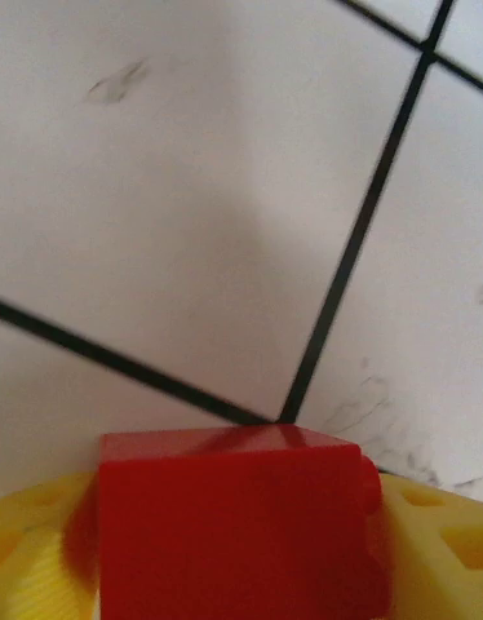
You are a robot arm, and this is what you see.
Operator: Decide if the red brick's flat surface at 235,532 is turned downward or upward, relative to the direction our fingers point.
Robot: Up
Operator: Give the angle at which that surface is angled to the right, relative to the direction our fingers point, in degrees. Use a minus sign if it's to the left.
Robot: 11
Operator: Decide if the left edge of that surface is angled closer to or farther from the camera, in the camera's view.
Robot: Closer
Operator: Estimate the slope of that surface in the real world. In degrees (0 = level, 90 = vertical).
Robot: 5°
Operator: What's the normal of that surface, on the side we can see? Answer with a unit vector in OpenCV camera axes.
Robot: [0.19, -0.12, -0.97]
